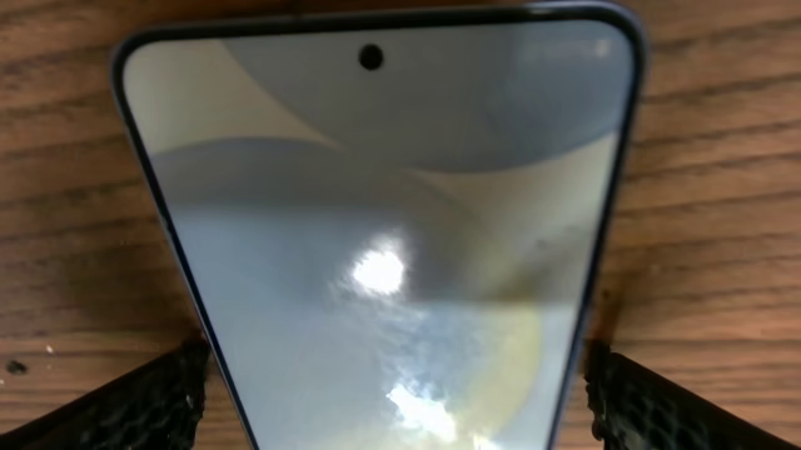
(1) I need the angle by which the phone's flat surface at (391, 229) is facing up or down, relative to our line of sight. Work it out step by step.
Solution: Normal (right, down, forward): [-0.01, 0.50, -0.87]
Result: Down by 31 deg
